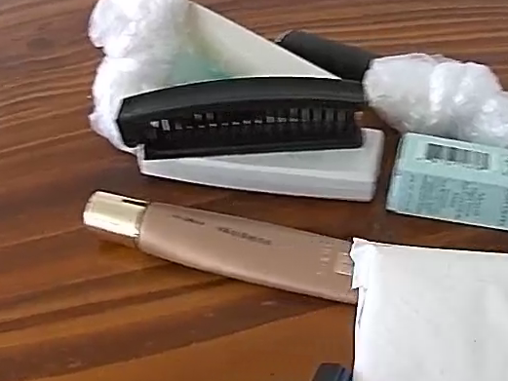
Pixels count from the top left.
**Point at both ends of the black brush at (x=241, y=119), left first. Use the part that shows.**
(x=116, y=130) and (x=367, y=111)

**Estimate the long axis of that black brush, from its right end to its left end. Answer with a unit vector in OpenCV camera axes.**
x=-0.99, y=0.07, z=0.08

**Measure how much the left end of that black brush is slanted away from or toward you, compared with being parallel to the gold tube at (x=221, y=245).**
10° toward

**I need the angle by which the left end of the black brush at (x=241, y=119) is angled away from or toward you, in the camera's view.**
6° away

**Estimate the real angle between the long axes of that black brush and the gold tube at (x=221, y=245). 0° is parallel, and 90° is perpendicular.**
19°

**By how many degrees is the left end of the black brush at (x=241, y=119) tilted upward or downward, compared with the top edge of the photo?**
4° down

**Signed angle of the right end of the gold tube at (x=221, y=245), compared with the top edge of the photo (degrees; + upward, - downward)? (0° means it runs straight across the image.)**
-15

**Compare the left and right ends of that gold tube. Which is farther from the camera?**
left

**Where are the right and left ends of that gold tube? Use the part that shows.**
(x=360, y=279) and (x=84, y=208)

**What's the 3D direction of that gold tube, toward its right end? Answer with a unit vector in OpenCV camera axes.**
x=0.95, y=0.23, z=-0.22

